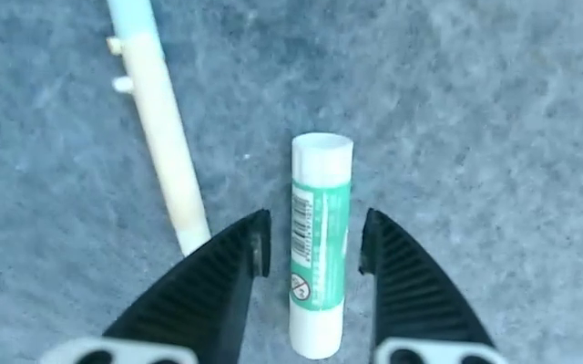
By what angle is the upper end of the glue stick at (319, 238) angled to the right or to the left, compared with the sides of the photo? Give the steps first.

Ends: upper (323, 132); lower (316, 359)
Result: Right by 2 deg.

